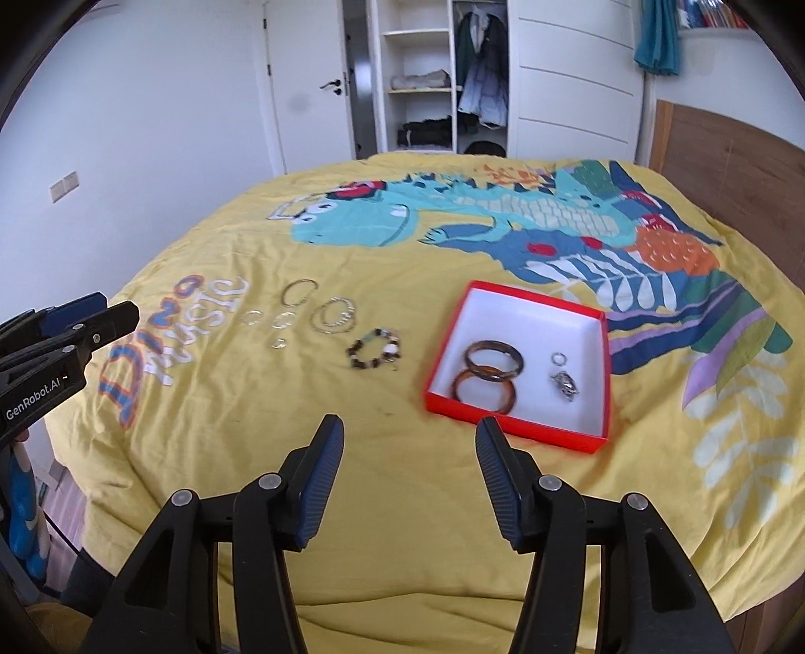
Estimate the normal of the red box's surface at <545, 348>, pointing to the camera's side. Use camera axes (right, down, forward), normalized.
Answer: [-0.08, -0.72, -0.69]
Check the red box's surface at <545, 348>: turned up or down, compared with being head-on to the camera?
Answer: Up
